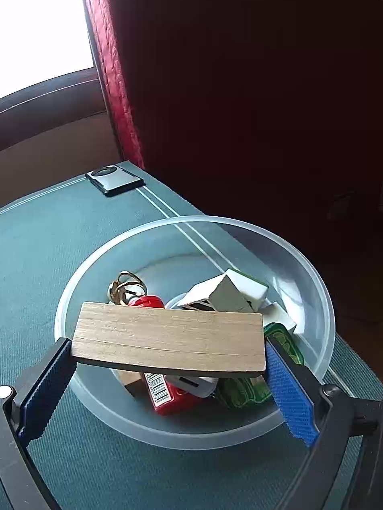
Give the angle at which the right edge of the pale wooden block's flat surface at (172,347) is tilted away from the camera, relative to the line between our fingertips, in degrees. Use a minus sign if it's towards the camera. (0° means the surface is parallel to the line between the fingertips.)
-1
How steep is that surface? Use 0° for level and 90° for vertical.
9°
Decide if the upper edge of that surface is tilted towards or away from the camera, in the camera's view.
Away
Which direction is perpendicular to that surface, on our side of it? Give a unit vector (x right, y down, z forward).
[0.06, -0.67, -0.74]
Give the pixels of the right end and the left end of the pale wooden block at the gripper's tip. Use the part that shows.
(266,347) and (73,331)
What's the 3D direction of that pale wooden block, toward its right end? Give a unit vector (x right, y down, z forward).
[1.00, 0.06, 0.02]
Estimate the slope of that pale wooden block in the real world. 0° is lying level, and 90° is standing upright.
6°
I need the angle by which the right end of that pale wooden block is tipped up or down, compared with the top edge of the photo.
Down by 5°
